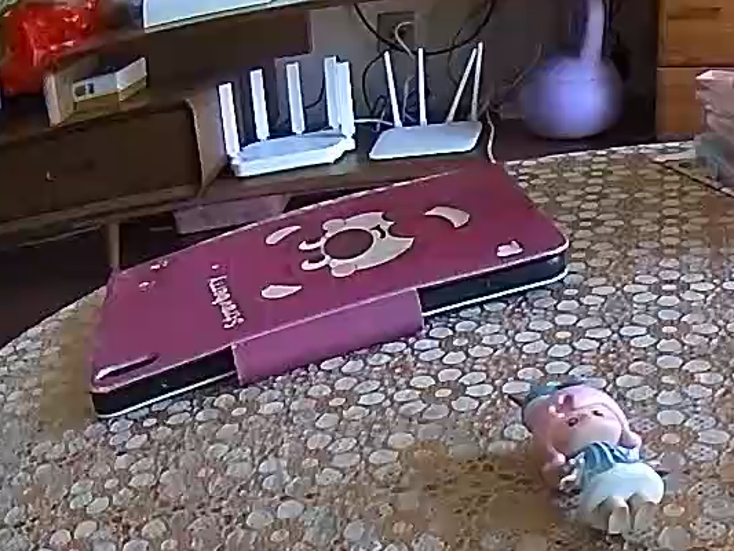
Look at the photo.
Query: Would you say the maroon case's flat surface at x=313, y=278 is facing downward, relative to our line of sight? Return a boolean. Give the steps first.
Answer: Normal (right, down, forward): [-0.19, -0.90, -0.39]
Result: false
